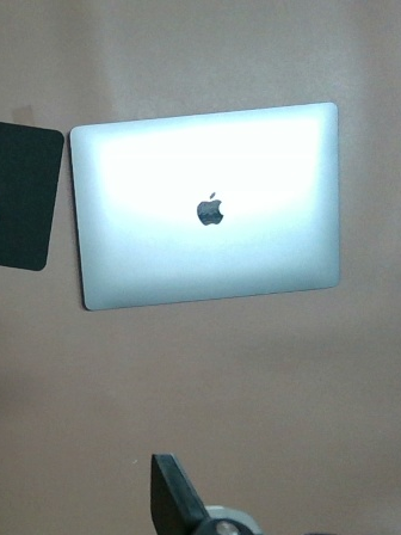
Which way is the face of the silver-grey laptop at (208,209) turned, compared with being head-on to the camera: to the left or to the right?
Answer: Right.
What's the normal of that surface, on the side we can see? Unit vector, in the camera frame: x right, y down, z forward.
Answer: (0.32, 0.09, -0.94)
